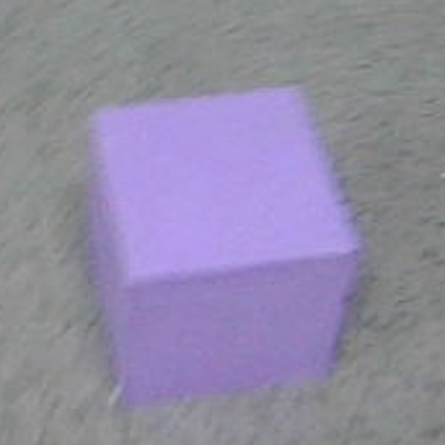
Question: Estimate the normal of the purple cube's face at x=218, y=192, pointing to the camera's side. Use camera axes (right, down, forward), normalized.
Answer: [0.07, -0.64, -0.77]

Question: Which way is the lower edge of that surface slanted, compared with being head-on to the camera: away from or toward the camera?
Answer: toward

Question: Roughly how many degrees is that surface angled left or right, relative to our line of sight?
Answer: right by 5°

